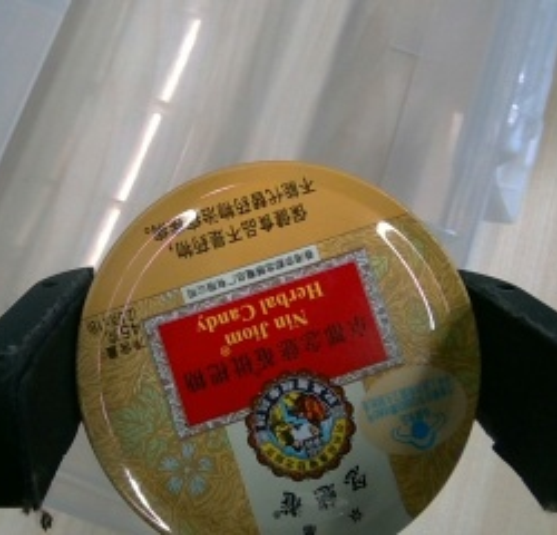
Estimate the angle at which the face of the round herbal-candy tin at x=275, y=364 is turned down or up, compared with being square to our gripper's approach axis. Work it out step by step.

Normal (right, down, forward): (0.14, -0.06, -0.99)
Fingers: (-0.10, -0.30, 0.95)
Result: 21 deg up

